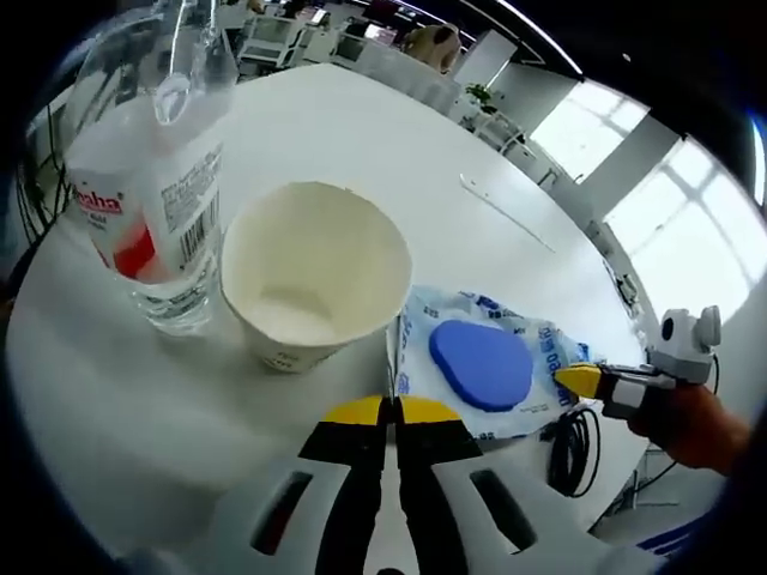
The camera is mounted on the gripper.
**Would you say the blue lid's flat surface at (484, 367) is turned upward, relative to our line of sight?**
Yes.

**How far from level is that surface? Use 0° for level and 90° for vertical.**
3°.

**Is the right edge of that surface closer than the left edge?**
No.

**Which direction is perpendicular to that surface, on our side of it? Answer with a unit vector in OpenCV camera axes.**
(0.39, -0.54, -0.75)

